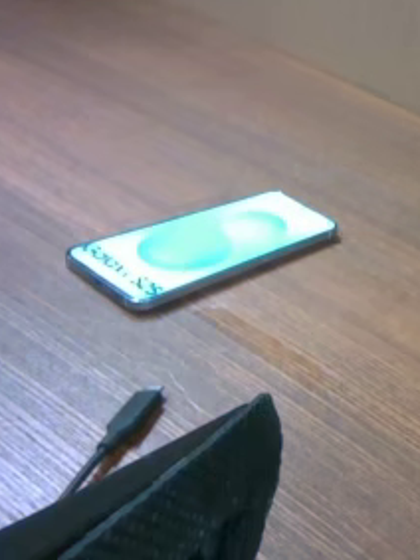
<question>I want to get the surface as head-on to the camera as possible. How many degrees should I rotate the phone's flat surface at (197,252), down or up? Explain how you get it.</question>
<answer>Normal (right, down, forward): (0.01, -0.83, -0.56)
Result: turn it 58° down</answer>
